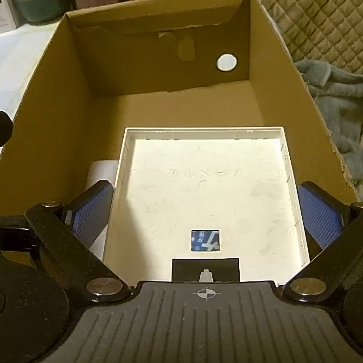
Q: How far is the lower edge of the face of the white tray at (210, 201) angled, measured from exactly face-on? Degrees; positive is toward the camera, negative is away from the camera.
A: 30
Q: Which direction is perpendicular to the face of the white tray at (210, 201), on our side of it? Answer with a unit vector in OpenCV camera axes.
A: x=-0.04, y=-0.55, z=-0.83
